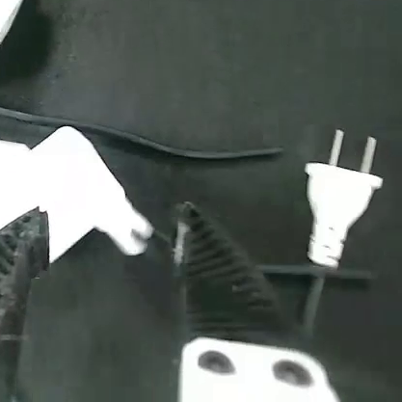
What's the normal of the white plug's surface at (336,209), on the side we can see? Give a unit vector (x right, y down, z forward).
x=-0.07, y=-0.03, z=-1.00

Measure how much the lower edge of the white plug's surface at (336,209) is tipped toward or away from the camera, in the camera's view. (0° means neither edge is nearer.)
Toward by 1°

